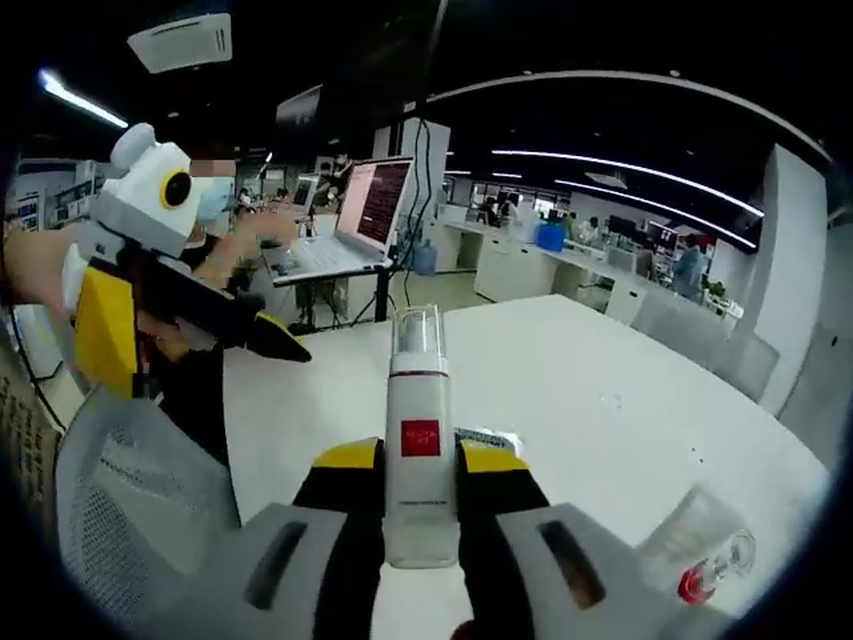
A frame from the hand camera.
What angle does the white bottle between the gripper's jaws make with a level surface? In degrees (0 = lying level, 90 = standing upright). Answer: 25 degrees
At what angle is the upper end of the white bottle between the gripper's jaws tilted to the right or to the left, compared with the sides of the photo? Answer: left by 2 degrees
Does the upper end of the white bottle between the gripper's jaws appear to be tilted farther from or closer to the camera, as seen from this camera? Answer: farther
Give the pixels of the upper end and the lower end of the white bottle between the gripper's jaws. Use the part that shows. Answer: (416, 306) and (423, 567)
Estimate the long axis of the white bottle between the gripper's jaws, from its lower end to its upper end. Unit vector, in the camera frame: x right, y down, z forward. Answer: x=-0.04, y=-0.77, z=0.64
